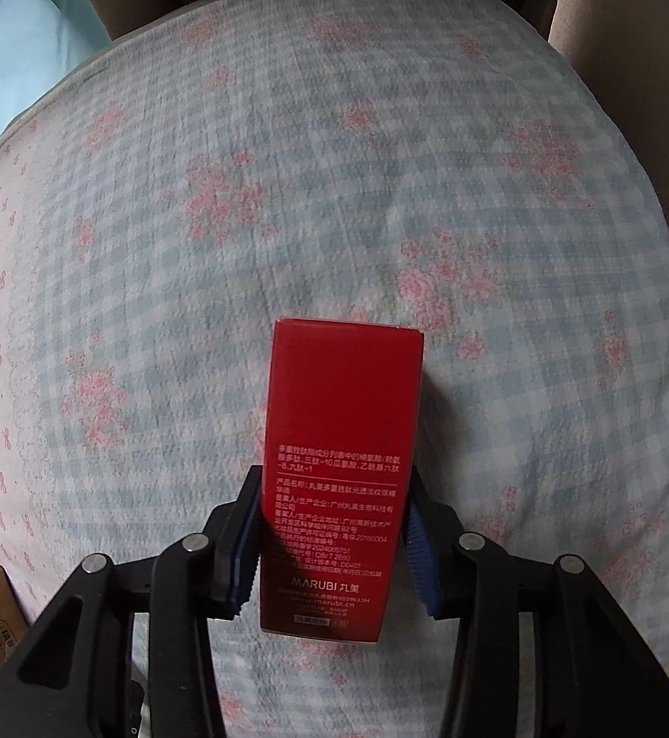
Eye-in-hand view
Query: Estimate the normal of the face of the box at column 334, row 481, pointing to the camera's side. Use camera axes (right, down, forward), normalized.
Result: [-0.05, -0.05, -1.00]
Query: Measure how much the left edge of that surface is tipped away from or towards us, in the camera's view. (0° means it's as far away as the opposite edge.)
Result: 3 degrees away from us
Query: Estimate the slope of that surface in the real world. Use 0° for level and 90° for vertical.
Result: 4 degrees
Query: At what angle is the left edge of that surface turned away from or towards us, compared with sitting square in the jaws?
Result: 4 degrees away from us
